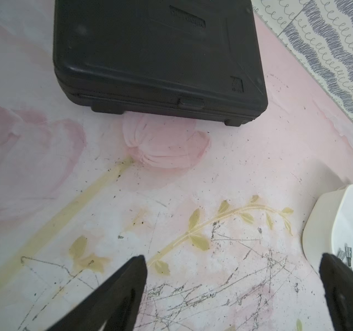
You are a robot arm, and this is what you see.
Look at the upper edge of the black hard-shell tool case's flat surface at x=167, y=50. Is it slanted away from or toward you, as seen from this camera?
away
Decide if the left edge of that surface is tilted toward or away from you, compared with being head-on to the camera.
toward
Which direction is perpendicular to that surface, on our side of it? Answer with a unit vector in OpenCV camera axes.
[0.27, -0.20, -0.94]
